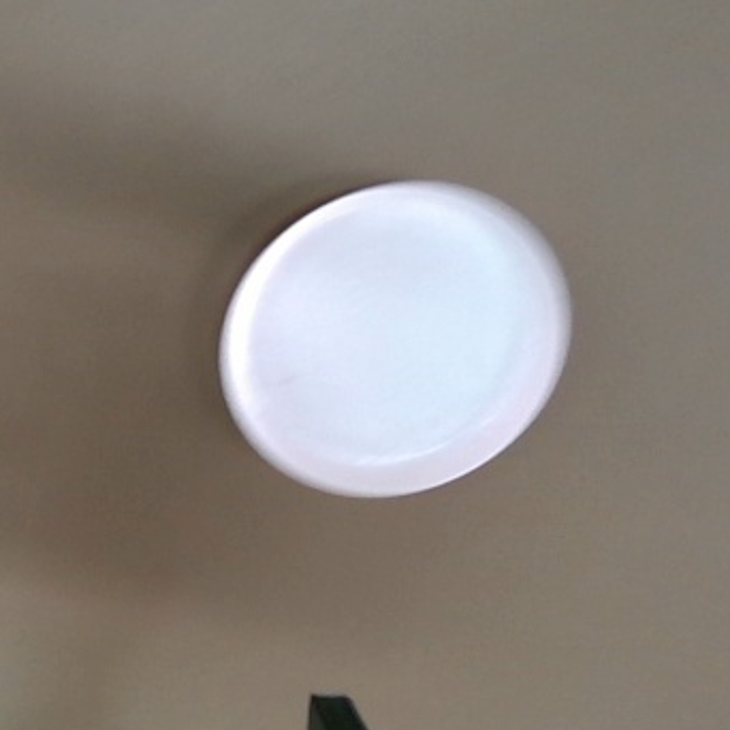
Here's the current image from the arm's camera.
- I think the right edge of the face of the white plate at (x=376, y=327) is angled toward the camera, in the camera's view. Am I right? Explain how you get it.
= Normal (right, down, forward): (0.16, 0.38, -0.91)
Result: nope
